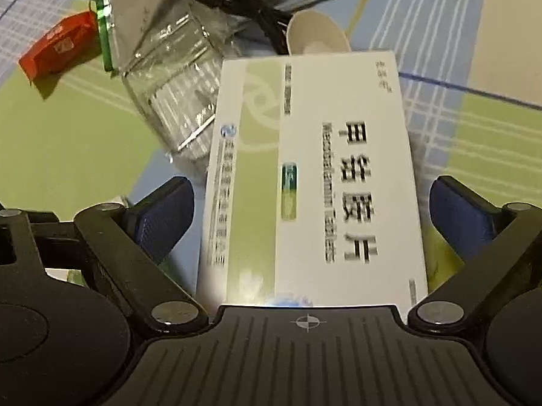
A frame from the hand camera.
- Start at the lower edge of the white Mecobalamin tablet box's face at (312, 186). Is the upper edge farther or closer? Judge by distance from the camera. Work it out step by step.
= Normal (right, down, forward): x=-0.14, y=-0.40, z=-0.91
Result: farther
